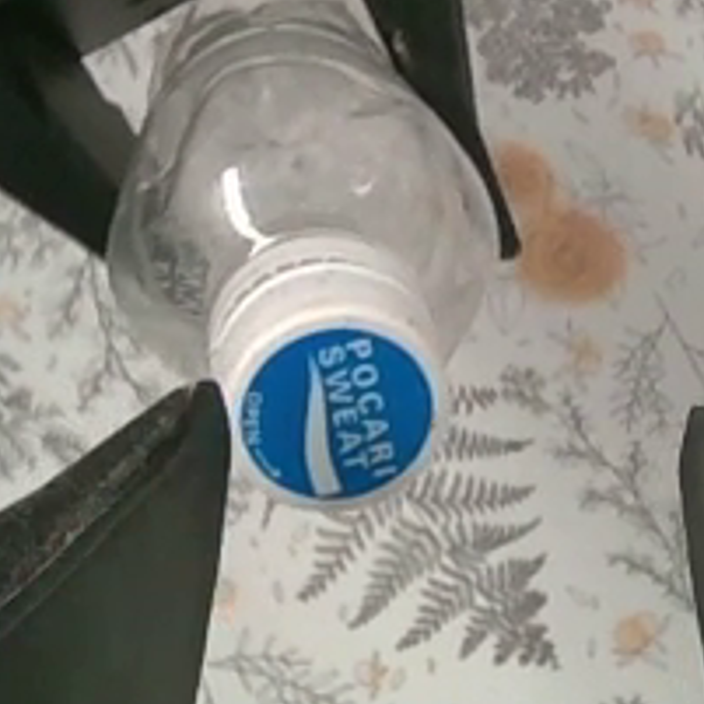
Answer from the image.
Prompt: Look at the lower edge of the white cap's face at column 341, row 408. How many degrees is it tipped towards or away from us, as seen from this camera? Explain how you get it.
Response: Normal (right, down, forward): [0.13, 0.38, -0.91]
Result: 25° away from us

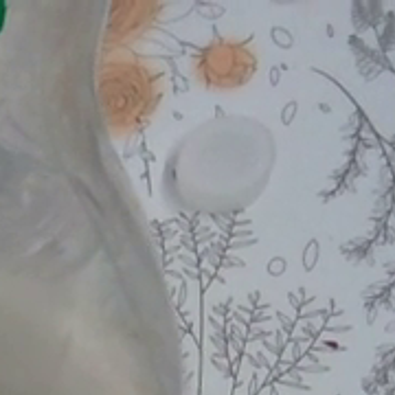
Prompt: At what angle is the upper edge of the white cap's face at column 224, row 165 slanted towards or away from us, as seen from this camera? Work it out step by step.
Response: Normal (right, down, forward): [0.06, -0.47, -0.88]
Result: 30° away from us

